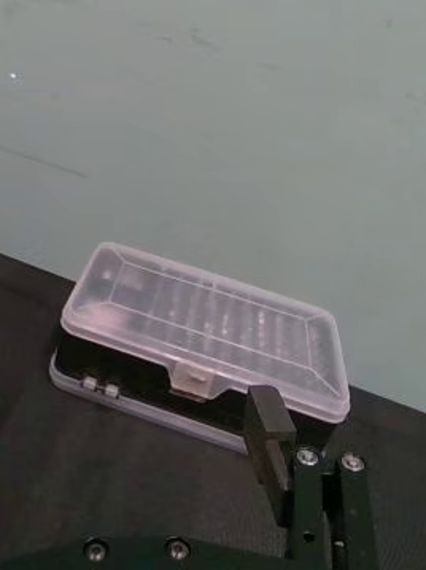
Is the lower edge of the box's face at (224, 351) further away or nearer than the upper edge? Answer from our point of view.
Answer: nearer
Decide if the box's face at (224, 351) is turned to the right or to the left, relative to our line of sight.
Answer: to the right
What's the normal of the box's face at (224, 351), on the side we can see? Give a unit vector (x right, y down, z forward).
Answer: (0.32, -0.78, -0.54)
